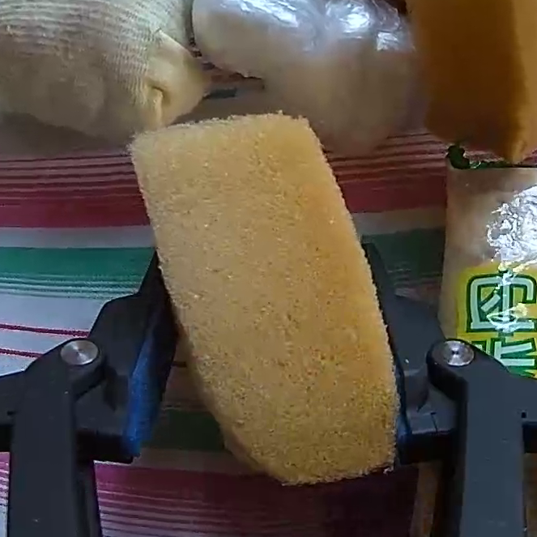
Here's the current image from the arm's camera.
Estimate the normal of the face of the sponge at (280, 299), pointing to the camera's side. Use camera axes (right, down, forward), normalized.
[-0.04, -0.11, -0.99]

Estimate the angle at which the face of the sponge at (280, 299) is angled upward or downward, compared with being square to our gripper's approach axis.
Up by 37 degrees.

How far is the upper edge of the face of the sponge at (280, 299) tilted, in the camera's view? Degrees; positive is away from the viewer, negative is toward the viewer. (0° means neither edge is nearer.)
3

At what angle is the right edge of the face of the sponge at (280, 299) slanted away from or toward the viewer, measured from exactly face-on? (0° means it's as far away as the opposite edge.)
Toward by 1 degree.

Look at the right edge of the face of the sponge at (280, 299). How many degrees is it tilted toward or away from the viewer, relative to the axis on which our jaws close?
Toward by 3 degrees.

